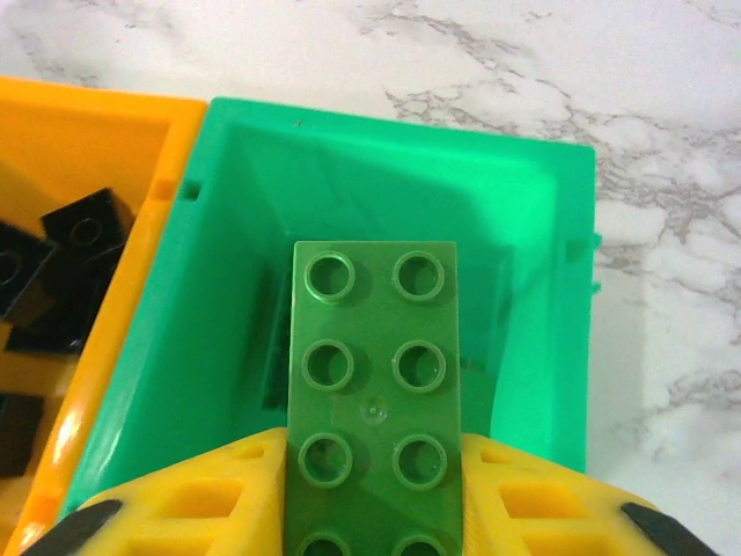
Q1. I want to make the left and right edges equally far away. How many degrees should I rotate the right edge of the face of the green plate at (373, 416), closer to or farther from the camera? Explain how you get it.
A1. Normal (right, down, forward): (-0.03, -0.18, -0.98)
Result: Turn it 1 degree farther from the camera.

